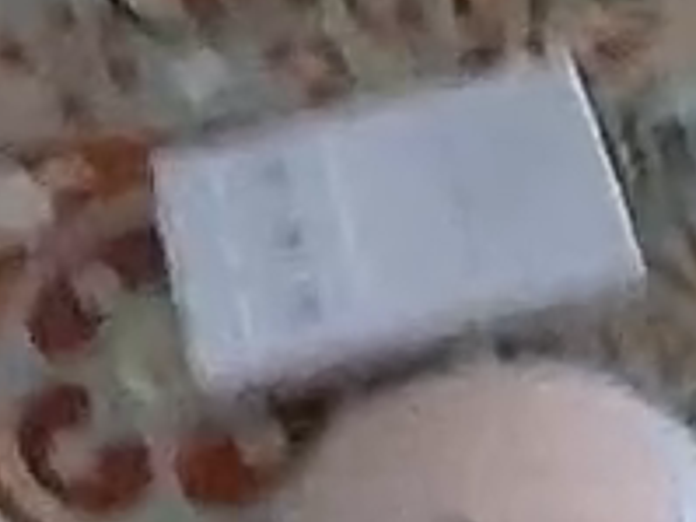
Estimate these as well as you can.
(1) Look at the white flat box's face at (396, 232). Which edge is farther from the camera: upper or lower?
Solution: Upper
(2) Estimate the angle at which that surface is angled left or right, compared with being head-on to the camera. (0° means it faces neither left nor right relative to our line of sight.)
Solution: 10° left
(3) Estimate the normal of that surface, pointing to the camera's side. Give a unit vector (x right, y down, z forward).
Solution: (-0.16, -0.55, -0.82)
